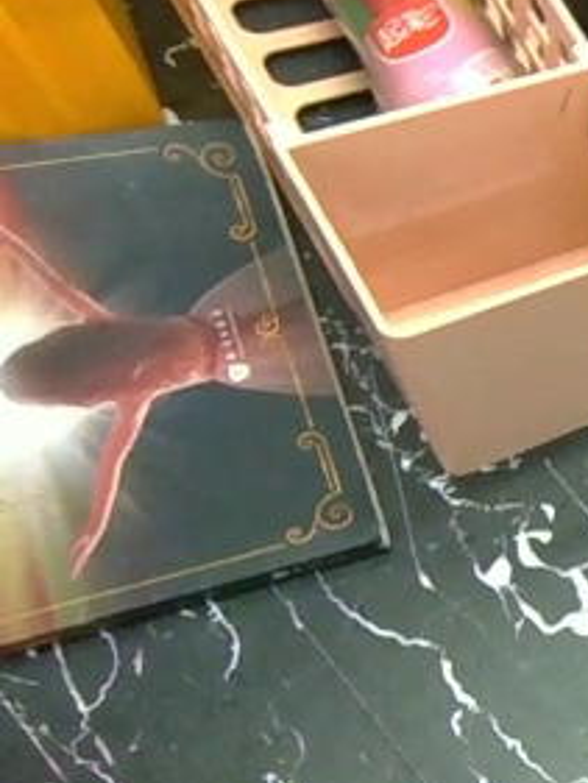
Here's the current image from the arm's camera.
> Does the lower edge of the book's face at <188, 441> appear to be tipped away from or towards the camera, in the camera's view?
Towards.
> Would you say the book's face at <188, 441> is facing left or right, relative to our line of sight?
Left.
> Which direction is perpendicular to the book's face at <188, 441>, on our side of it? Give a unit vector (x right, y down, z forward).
x=-0.23, y=-0.41, z=-0.88
